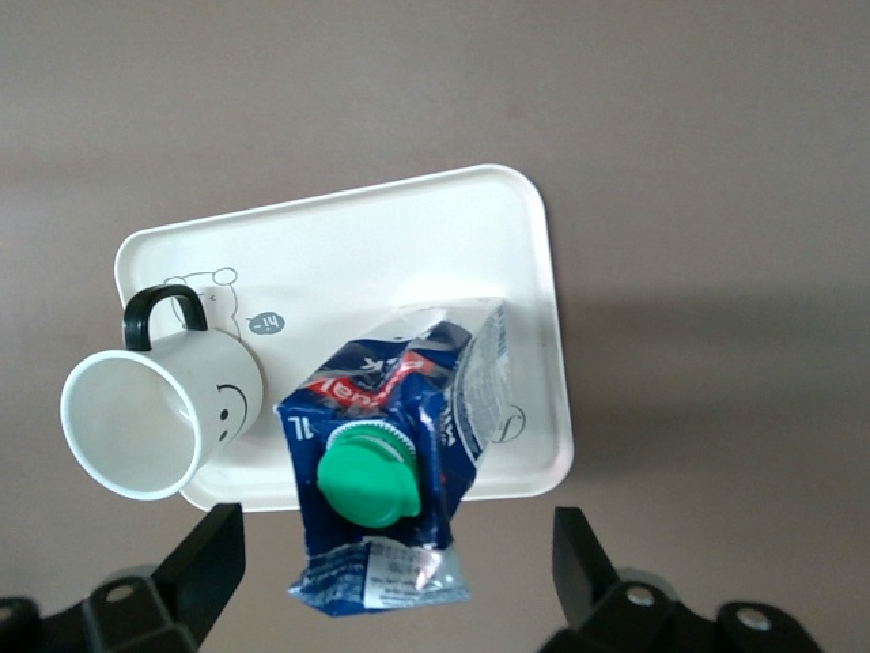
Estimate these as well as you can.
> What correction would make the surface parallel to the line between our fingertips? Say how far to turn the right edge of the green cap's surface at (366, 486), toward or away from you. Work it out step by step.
Normal (right, down, forward): x=-0.25, y=0.24, z=-0.94
Line between the fingertips: x=1.00, y=-0.01, z=0.00
Result: turn it away from me by 15 deg
